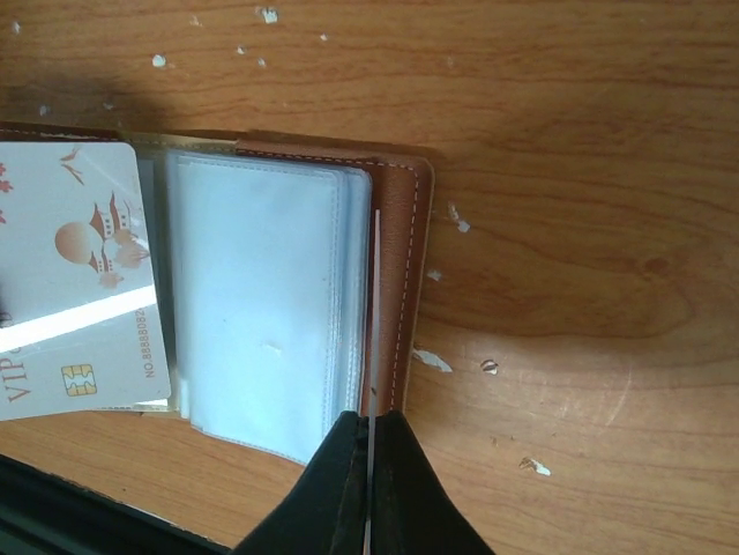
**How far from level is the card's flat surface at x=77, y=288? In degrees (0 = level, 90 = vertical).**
30°.

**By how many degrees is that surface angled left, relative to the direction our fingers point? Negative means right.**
-10

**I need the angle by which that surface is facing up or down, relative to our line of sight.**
Down by 22°.

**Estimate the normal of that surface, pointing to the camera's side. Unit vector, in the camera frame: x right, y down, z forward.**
[0.16, 0.33, -0.93]

